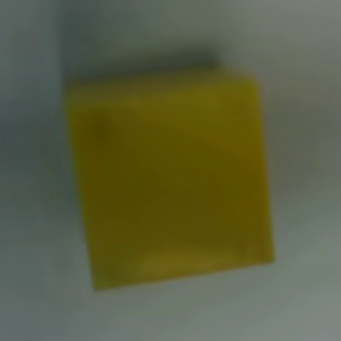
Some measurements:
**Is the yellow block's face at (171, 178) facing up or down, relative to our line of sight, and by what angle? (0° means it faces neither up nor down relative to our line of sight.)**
down by 11 degrees

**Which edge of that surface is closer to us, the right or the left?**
the left edge

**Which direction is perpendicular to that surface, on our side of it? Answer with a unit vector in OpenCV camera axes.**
x=0.17, y=0.17, z=-0.97

